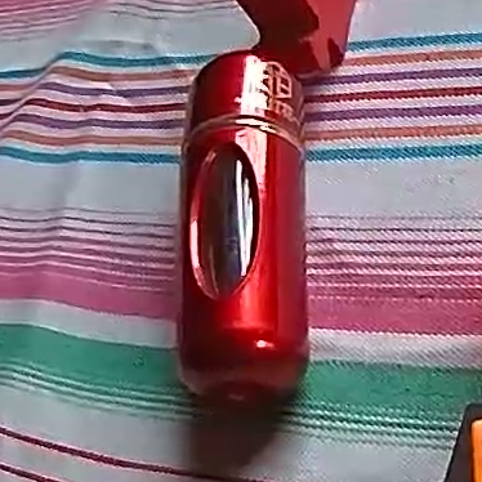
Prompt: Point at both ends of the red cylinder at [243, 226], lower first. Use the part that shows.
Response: [250, 400] and [246, 52]

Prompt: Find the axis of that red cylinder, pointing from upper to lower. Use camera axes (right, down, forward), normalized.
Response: x=0.01, y=0.90, z=-0.43

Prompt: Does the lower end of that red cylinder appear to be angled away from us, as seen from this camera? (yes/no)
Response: No.

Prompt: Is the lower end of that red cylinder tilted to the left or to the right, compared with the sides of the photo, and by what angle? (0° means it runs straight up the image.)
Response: 1 degree to the right.

